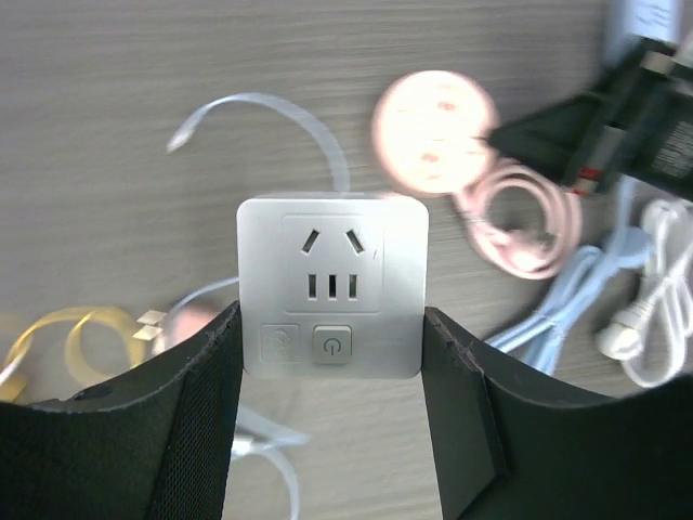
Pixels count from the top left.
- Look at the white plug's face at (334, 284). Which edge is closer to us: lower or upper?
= upper
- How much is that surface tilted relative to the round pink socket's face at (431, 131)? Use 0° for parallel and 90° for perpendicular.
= 16 degrees
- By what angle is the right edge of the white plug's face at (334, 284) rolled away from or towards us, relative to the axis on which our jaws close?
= towards by 5 degrees
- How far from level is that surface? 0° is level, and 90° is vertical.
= 16 degrees
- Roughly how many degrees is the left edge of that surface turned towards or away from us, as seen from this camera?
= away by 6 degrees
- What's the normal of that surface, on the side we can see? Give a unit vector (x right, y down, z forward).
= x=-0.08, y=0.21, z=-0.97
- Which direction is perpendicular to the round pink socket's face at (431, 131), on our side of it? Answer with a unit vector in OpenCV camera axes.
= x=0.12, y=0.02, z=-0.99
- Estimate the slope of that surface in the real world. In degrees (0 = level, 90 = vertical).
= 1 degree
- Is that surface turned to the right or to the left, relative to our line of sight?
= right
